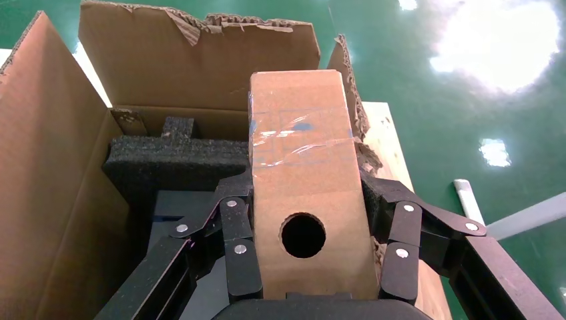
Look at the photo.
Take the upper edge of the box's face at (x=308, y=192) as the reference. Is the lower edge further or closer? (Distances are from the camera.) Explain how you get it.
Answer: Normal (right, down, forward): [0.05, -0.35, -0.94]
Result: closer
